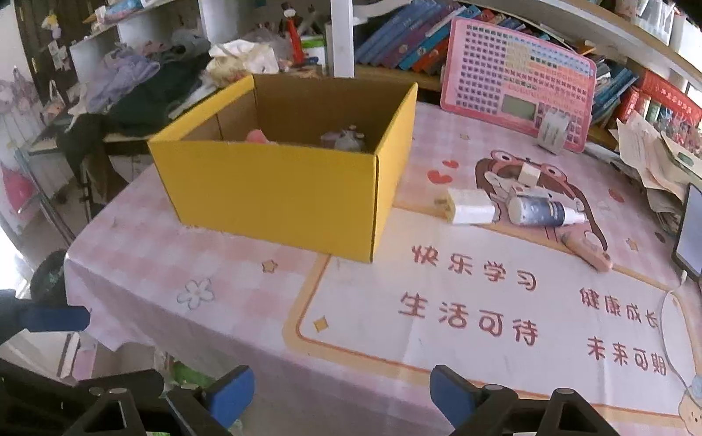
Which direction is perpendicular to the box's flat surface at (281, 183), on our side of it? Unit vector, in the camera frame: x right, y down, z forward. (-0.29, 0.63, -0.72)
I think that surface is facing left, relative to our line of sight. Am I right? yep
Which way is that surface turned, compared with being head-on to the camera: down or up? down
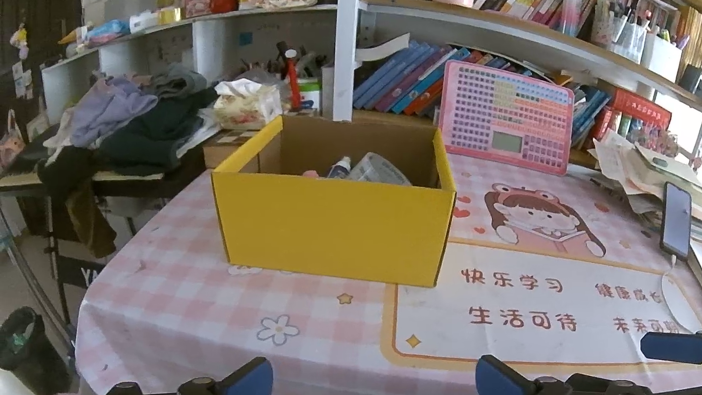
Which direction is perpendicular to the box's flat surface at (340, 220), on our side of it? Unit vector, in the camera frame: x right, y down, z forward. (-0.14, 0.47, -0.87)
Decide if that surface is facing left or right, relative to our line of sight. left
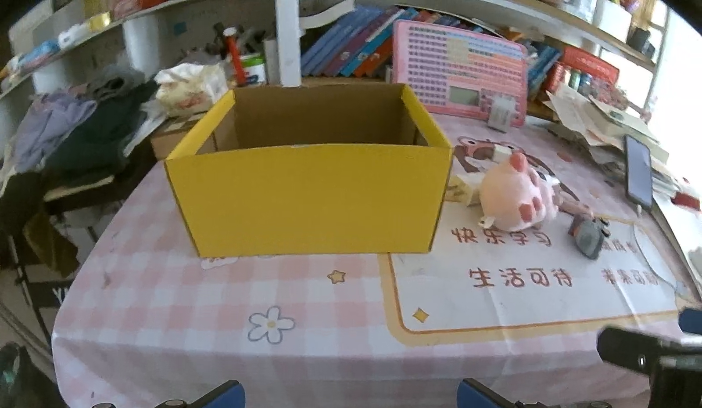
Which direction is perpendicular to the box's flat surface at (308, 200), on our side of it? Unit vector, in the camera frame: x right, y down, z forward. (0.04, 0.59, -0.81)
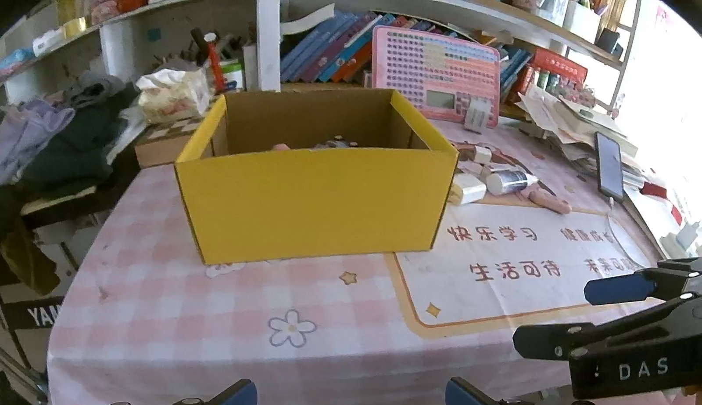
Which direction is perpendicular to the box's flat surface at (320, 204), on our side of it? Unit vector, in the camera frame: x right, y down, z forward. (0.15, 0.57, -0.81)
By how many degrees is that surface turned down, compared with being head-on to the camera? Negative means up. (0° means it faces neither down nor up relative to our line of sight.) 35
